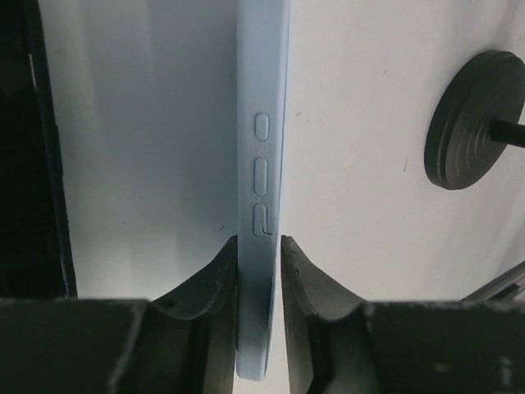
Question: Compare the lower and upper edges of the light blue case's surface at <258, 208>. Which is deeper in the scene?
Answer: Lower.

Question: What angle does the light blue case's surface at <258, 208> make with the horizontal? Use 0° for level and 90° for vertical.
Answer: 31 deg.

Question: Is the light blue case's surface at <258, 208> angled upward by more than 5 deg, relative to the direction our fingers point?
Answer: Yes.

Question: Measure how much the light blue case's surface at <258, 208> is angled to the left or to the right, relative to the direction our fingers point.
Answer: 2 deg right.

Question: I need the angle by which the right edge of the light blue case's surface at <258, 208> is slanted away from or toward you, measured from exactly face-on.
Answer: 1 deg away.

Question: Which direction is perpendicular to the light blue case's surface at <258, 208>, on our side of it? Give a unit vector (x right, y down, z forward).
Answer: x=0.03, y=0.35, z=-0.94

